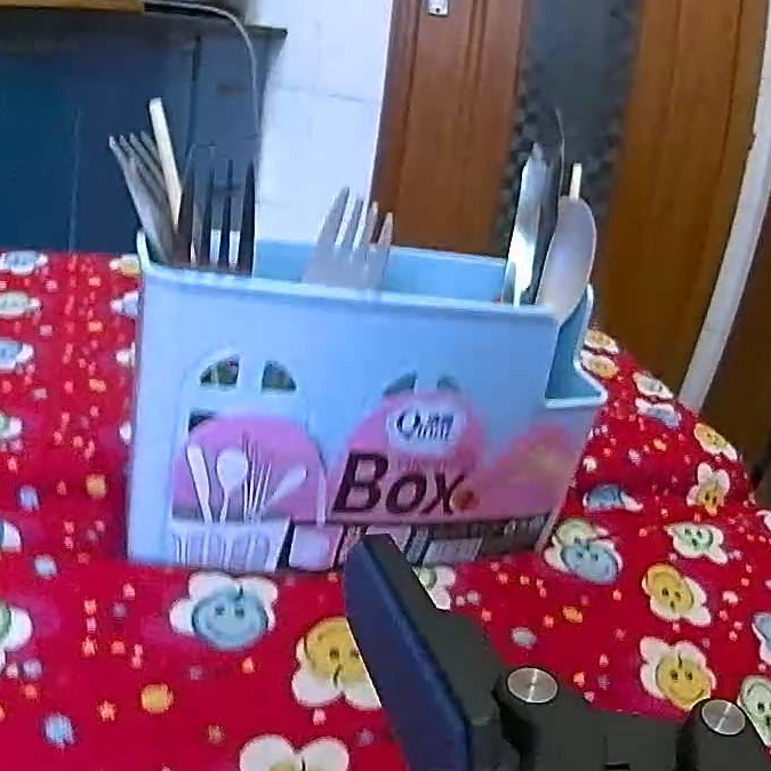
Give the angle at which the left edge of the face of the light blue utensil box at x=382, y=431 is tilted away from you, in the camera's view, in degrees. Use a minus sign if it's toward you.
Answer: -23
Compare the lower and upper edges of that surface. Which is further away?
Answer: lower
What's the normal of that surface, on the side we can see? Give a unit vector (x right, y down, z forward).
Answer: (0.35, 0.44, -0.83)
